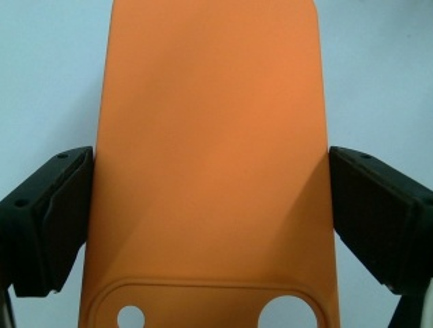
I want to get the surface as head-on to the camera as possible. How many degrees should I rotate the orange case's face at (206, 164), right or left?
turn it 4° left

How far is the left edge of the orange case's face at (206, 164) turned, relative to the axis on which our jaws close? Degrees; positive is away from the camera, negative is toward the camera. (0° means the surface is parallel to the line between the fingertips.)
-1

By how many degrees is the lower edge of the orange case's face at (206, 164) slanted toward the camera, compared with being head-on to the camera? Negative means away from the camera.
11

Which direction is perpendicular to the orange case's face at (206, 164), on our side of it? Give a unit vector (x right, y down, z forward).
x=0.10, y=-0.19, z=-0.98

